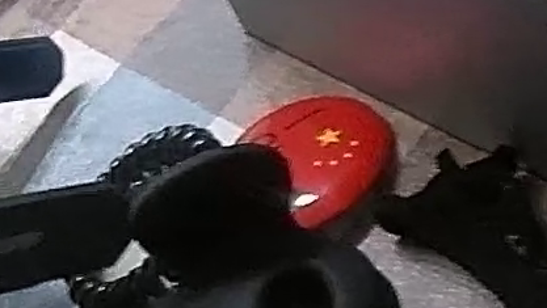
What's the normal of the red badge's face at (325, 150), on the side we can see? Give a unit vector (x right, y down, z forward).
x=-0.43, y=-0.65, z=-0.62
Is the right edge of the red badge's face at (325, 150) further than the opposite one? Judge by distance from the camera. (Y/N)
N
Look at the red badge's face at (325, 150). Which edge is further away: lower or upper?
upper
